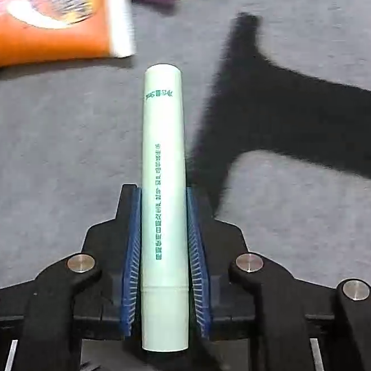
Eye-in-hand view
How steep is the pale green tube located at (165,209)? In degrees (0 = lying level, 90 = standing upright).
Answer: 3°.
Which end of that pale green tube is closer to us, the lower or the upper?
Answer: Lower.
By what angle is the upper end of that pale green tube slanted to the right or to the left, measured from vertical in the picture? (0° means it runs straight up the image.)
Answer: 1° left.
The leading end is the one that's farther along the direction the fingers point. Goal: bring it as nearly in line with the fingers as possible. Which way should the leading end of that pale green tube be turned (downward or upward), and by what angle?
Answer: Turn it 43° down.
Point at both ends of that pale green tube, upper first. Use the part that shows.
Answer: (161,64) and (167,352)
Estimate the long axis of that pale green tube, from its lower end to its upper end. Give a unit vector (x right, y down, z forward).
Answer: [-0.05, -0.94, 0.34]
